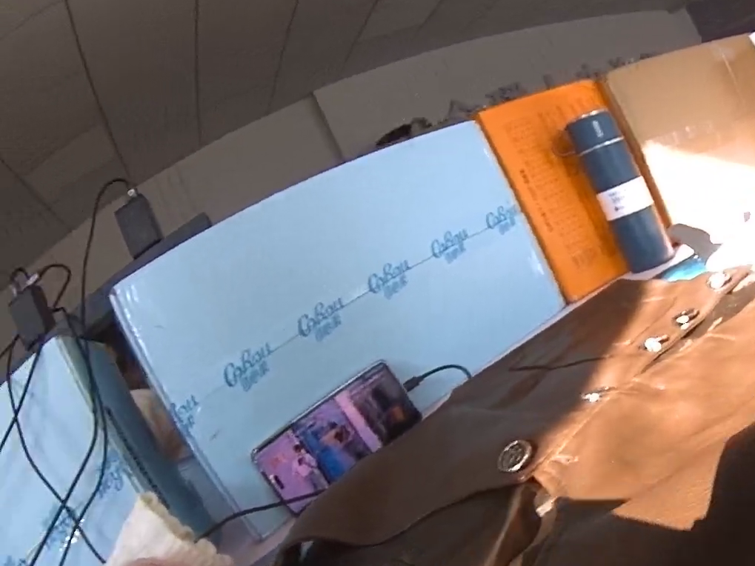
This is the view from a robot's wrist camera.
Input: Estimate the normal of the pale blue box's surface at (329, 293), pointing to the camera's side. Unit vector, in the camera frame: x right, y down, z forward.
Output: [0.37, -0.26, -0.89]
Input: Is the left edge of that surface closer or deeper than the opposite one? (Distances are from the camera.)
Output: closer
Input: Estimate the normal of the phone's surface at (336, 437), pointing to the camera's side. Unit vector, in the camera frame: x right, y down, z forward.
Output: [0.21, -0.36, -0.91]
